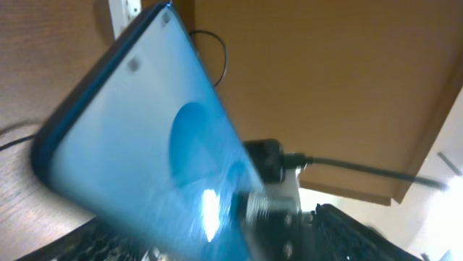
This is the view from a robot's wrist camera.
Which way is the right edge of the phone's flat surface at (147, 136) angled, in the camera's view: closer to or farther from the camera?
farther
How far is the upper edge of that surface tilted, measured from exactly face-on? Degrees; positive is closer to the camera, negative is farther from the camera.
-6
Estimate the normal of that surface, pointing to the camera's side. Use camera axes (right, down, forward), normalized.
[0.93, -0.08, -0.35]
